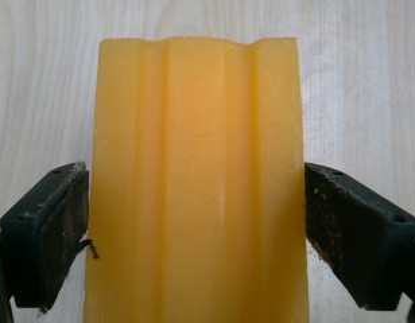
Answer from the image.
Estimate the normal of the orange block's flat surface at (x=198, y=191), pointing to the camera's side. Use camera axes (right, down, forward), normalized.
[0.10, -0.13, -0.99]
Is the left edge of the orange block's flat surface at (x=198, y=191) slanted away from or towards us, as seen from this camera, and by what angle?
4 deg towards us.
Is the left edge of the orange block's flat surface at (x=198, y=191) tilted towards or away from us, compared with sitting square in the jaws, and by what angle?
2 deg away from us.
